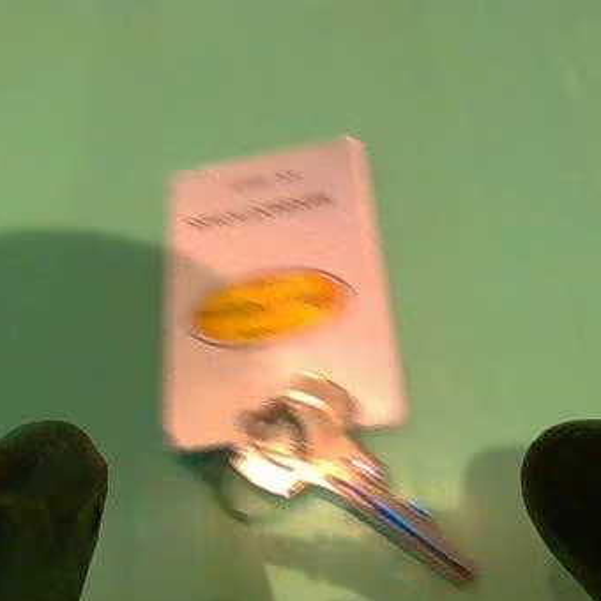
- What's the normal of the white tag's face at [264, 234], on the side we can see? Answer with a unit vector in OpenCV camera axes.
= [-0.20, -0.61, -0.77]
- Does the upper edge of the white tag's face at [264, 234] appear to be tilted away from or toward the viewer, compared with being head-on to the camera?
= Away
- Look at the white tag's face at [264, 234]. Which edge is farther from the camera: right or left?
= Left
